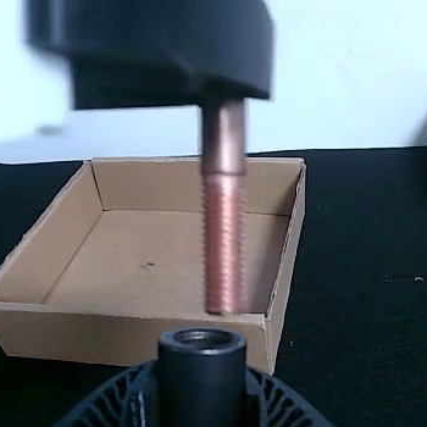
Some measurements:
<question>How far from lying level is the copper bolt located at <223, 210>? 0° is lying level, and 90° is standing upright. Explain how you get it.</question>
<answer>Ends: upper <220, 99>; lower <225, 314>
Axis, lower to upper (right, down, forward): x=-0.02, y=-0.99, z=-0.11
Up: x=-0.12, y=-0.83, z=-0.54
Result: 63°</answer>
